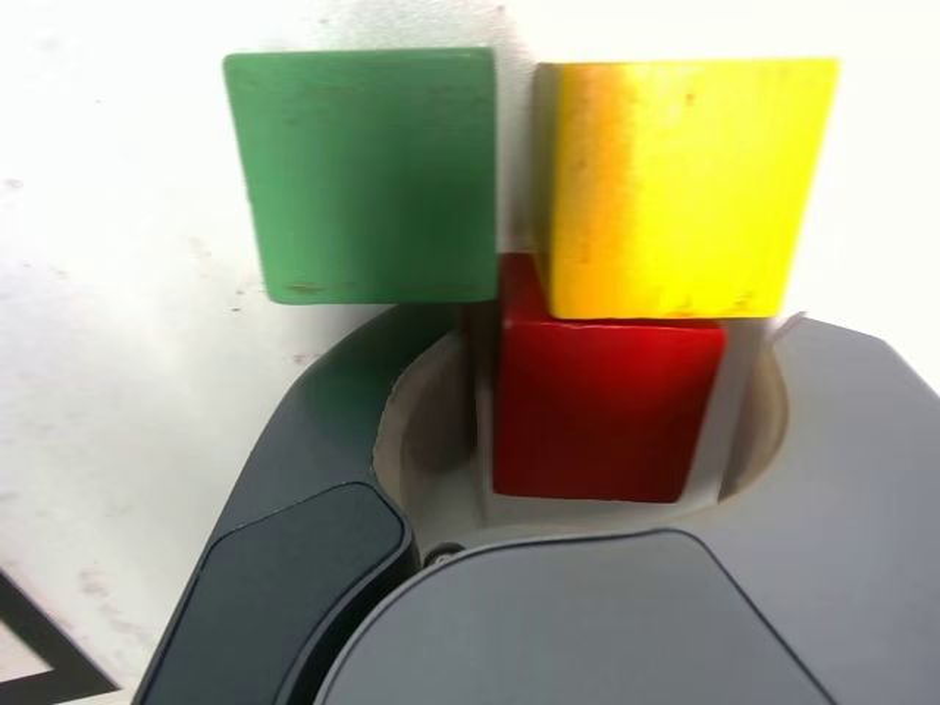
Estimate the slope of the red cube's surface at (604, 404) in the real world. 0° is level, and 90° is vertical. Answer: 3°
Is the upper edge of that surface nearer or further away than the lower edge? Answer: nearer
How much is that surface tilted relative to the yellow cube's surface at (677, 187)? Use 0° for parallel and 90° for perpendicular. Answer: 3°
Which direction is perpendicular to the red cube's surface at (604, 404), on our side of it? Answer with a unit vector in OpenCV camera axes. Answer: x=0.00, y=0.41, z=-0.91
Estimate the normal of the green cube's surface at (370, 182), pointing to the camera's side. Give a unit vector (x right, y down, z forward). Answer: x=0.01, y=0.44, z=-0.90
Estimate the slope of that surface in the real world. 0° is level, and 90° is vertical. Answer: 2°
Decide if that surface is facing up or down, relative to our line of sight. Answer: down
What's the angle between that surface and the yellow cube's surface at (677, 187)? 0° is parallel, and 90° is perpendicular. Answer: 4°
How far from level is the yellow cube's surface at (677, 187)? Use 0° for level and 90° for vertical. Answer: 3°
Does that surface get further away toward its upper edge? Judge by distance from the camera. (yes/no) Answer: no
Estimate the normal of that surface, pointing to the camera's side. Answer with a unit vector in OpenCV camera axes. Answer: x=-0.05, y=0.43, z=-0.90
